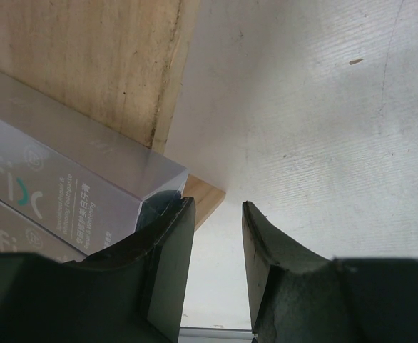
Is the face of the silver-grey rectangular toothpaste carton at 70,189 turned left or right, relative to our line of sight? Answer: Left.
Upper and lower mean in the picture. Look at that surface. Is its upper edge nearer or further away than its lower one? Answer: Nearer.
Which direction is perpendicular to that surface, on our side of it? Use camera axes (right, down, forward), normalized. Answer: x=-0.40, y=0.32, z=-0.86
